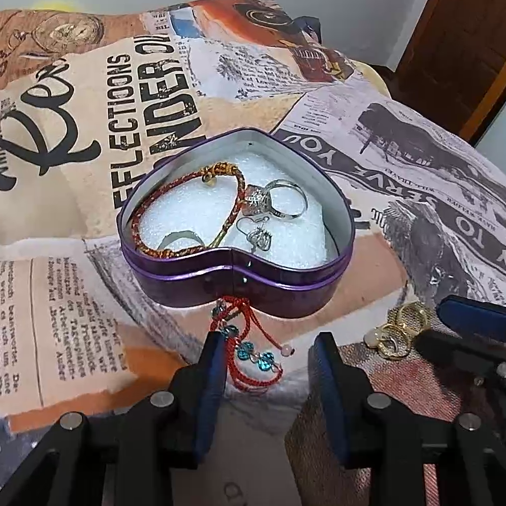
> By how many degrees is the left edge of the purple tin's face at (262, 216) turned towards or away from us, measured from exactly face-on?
Towards us by 2°.
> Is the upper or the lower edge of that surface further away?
The upper edge.
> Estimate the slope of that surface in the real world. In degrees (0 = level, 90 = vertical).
6°.
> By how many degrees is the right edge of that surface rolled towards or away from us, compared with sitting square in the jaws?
Away from us by 2°.
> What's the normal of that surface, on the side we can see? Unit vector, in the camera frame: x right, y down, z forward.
x=0.00, y=-0.60, z=-0.80
